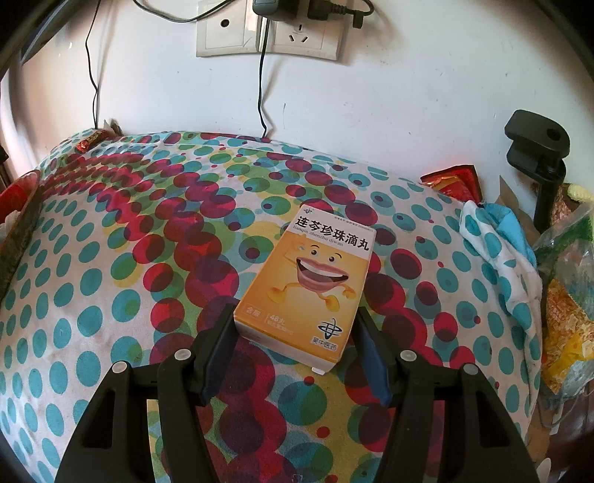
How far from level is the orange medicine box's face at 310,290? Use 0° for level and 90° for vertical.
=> 2 degrees.
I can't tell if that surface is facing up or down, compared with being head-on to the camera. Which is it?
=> Up.
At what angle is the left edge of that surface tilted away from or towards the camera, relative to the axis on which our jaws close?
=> Towards by 4 degrees.
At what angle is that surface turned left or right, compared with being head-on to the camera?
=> Right by 8 degrees.
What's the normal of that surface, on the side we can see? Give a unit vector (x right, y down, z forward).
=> x=0.07, y=-0.65, z=-0.76
